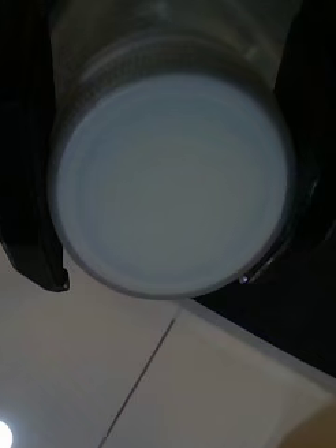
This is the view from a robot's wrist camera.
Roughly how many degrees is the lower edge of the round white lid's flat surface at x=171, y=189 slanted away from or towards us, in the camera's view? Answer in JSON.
{"direction": "away", "degrees": 22}
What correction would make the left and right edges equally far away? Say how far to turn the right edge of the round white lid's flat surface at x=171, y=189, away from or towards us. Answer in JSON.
{"turn": "towards", "degrees": 7}
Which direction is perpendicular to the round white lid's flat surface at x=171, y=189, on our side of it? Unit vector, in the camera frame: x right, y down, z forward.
(0.10, 0.43, -0.90)
